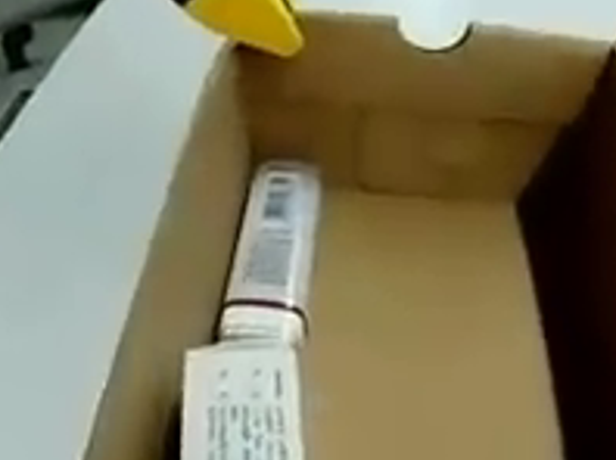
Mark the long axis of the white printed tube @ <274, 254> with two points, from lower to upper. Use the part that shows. <254, 346> and <294, 163>
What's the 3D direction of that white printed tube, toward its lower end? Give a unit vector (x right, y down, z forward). x=-0.12, y=0.69, z=-0.71
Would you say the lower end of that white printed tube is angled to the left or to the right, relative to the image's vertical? left
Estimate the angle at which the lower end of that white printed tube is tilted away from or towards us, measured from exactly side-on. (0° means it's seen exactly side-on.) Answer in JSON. {"direction": "towards", "degrees": 44}
